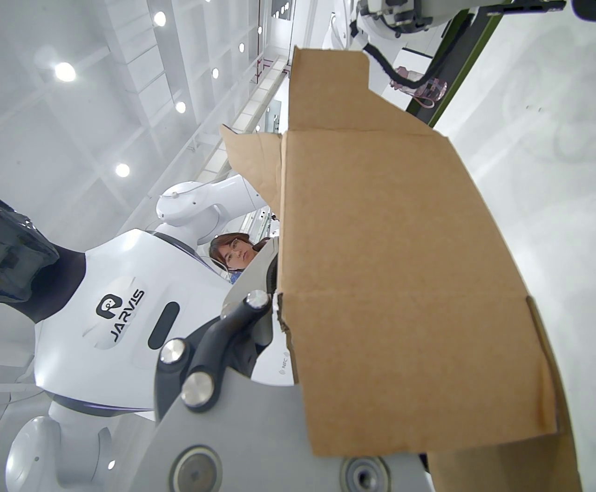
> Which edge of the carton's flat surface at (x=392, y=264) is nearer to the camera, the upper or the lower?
Lower
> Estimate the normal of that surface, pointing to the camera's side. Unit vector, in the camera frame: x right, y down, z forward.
x=0.03, y=-0.47, z=-0.88
